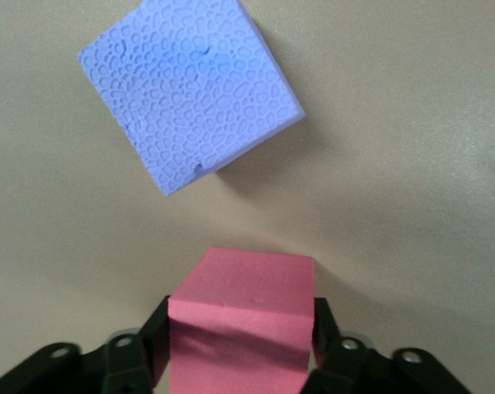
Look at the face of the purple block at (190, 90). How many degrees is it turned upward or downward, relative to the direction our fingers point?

8° down.

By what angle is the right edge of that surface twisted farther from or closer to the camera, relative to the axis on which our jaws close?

8° closer.

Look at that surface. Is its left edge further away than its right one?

Yep.

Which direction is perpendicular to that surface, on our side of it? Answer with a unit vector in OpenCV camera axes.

[-0.20, 0.21, -0.96]

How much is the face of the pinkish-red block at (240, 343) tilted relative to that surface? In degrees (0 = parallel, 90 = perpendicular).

3°.

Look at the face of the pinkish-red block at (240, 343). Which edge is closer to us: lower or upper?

Upper.

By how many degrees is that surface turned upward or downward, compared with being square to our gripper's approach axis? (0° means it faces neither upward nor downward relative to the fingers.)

8° down.

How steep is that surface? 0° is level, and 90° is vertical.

2°.

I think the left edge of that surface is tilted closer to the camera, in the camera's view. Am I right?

Nope.

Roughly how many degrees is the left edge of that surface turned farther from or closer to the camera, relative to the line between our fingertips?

5° farther.

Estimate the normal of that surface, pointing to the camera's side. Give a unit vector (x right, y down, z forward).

[-0.15, 0.21, -0.97]

